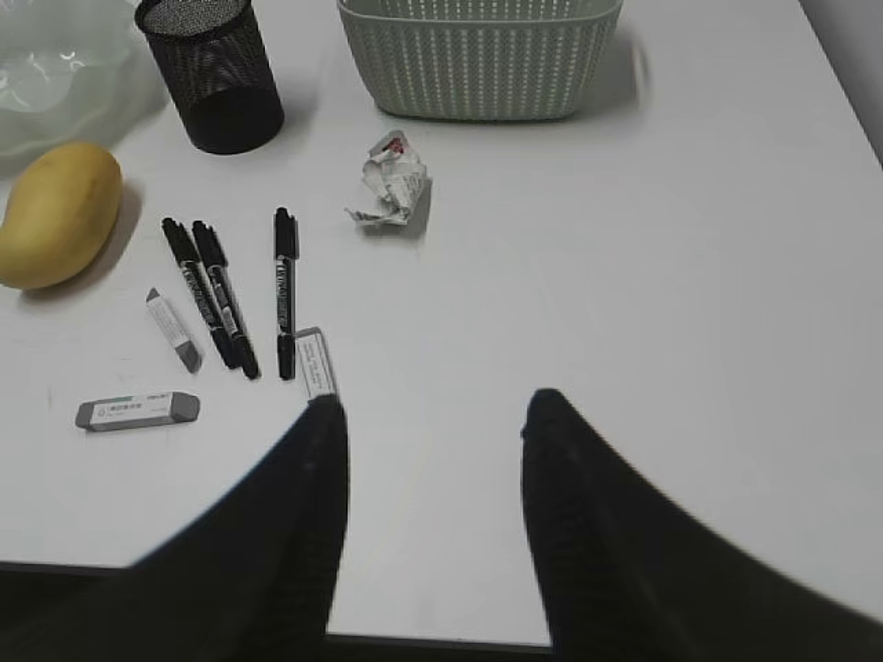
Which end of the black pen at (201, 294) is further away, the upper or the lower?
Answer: the upper end
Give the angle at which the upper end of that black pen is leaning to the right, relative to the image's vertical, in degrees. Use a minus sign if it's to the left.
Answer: -23
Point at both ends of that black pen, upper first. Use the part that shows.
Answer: (169, 217) and (232, 368)
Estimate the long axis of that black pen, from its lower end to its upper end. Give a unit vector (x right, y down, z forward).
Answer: [-0.48, -0.71, 0.53]
